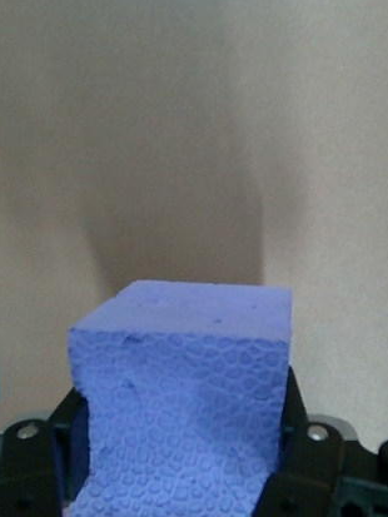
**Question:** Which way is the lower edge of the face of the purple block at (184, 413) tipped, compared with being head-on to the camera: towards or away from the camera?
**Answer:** Away

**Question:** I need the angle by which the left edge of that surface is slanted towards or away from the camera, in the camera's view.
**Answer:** 13 degrees away

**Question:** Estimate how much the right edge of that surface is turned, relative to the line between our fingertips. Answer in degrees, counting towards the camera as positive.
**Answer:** 8

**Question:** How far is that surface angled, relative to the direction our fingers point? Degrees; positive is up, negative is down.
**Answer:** -1

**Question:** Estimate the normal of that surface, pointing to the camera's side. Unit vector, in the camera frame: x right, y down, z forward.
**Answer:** [-0.19, 0.19, -0.96]

